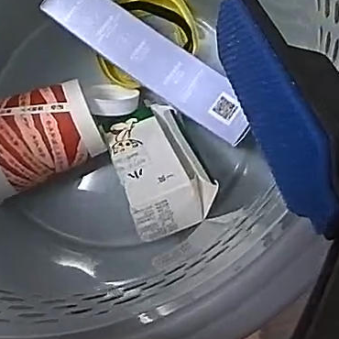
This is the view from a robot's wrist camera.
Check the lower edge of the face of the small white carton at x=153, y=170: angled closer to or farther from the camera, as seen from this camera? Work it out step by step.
Normal (right, down, forward): (-0.21, -0.62, -0.76)
Result: Closer to the camera

